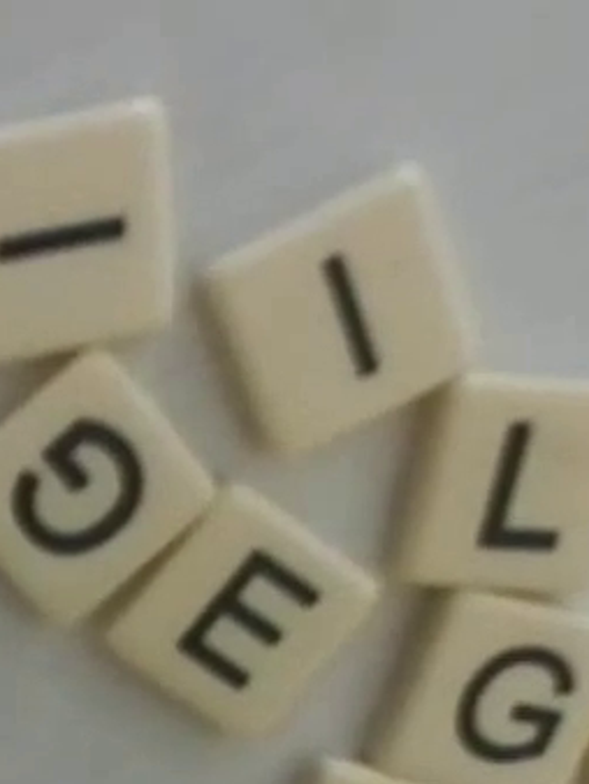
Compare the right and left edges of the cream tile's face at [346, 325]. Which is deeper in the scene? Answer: Right.
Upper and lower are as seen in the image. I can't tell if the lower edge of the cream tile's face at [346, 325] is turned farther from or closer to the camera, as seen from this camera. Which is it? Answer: Farther.
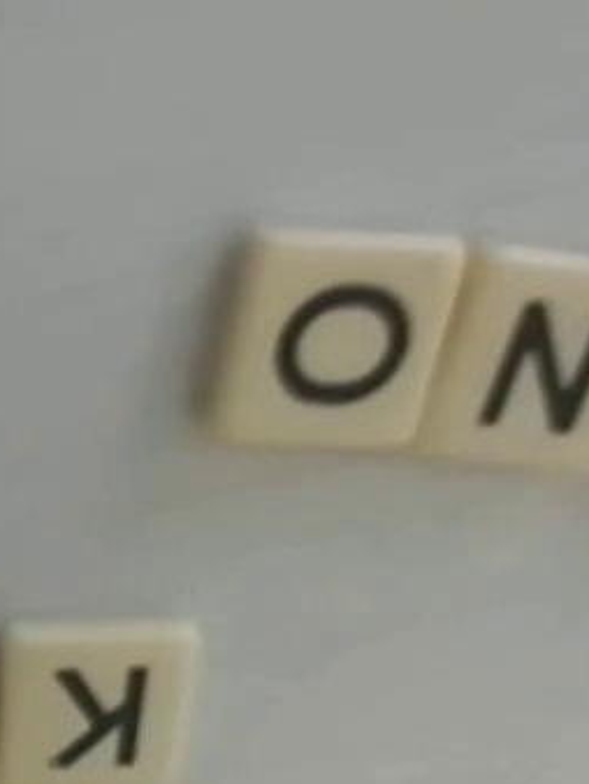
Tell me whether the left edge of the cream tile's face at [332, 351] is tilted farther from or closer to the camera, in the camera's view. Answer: Closer.
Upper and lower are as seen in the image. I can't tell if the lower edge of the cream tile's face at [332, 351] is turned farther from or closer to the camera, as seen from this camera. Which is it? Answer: Farther.
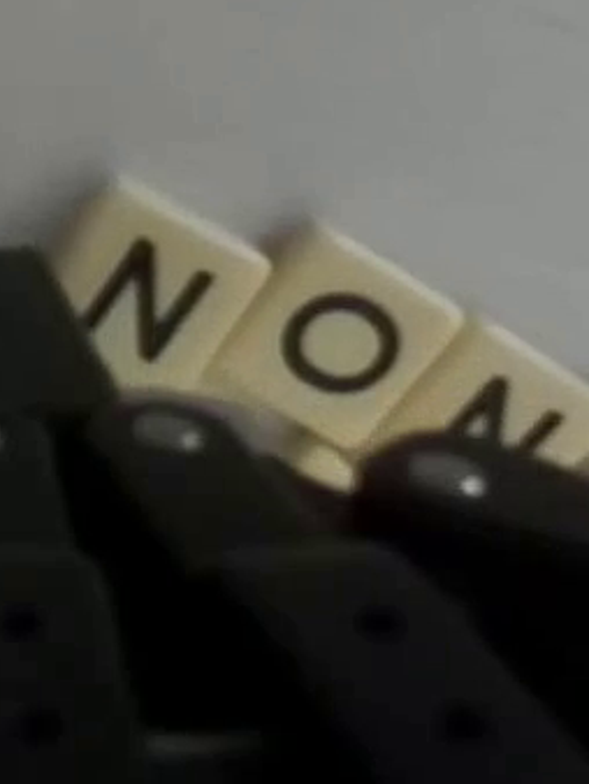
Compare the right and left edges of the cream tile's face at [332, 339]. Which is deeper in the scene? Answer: Right.
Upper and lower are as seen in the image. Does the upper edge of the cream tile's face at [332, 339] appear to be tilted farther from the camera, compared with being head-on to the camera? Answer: No.
